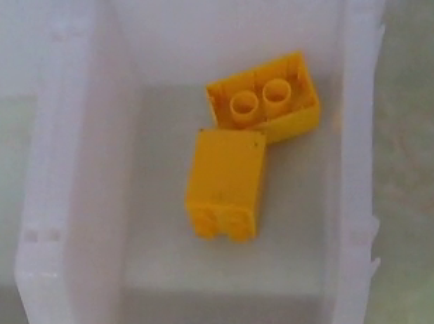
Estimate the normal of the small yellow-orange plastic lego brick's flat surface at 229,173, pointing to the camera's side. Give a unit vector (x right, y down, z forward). [-0.12, -0.44, -0.89]
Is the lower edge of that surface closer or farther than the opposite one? Closer
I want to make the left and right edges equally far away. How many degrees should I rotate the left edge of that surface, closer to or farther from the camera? Turn it 6° closer to the camera
